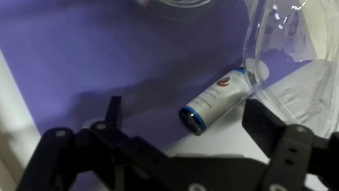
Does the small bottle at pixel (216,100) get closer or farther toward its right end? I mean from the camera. farther
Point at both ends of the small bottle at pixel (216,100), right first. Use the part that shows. (247,72) and (186,126)
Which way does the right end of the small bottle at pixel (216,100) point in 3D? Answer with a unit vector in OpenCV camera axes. x=0.73, y=-0.59, z=0.34
